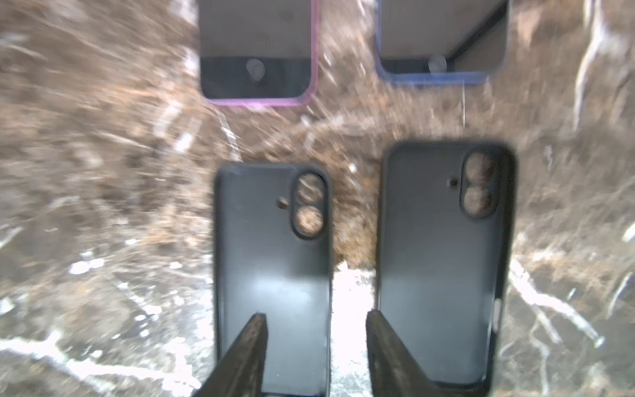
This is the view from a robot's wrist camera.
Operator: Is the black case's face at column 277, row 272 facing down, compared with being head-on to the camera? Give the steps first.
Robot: Normal (right, down, forward): (-0.05, 0.08, -1.00)
Result: Yes.
